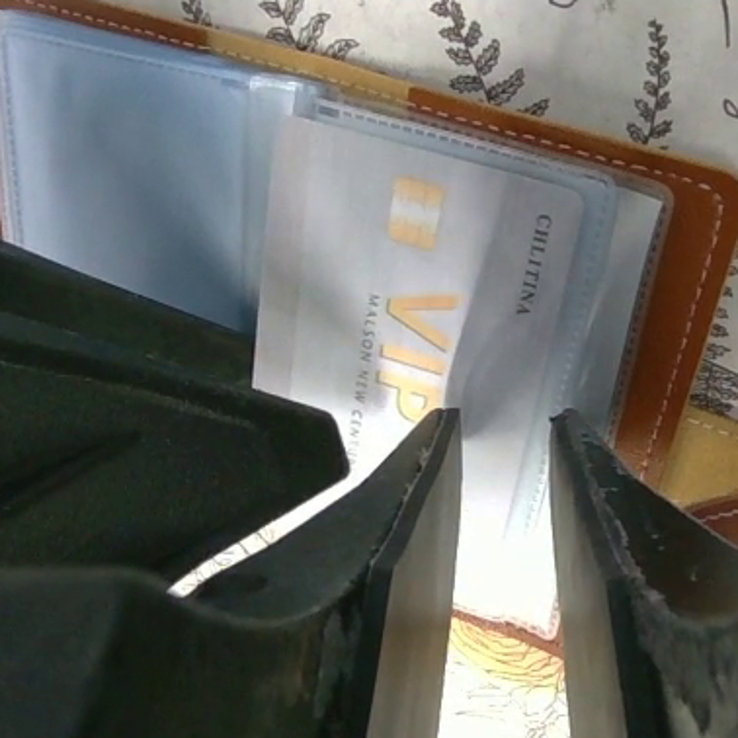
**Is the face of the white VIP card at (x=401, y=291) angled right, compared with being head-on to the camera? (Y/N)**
N

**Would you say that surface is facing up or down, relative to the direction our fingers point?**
Up.

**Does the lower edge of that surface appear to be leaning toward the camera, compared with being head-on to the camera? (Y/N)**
N

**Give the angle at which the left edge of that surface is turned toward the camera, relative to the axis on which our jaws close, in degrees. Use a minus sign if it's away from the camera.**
-13

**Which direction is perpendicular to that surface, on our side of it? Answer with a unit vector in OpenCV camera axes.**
x=-0.38, y=0.40, z=-0.84

